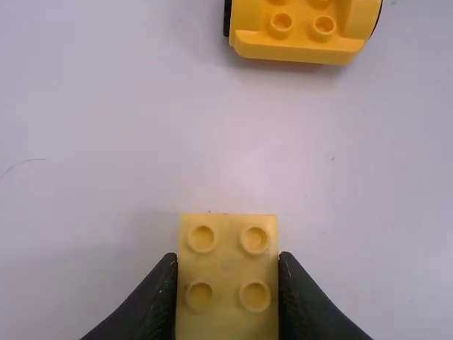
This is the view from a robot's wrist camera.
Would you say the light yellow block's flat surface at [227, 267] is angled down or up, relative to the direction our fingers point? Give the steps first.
Normal (right, down, forward): (-0.01, -0.28, -0.96)
Fingers: (-0.01, -0.45, 0.89)
Result: up

